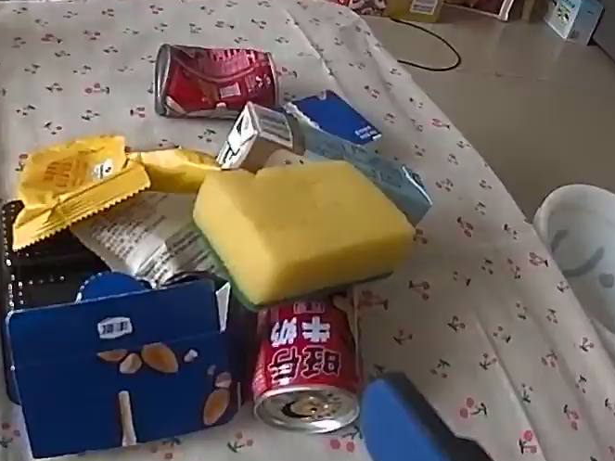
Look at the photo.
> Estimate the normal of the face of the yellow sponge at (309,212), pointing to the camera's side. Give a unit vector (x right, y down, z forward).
[0.33, -0.75, -0.58]
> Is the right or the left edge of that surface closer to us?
Left.
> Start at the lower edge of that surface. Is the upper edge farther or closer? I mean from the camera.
Farther.
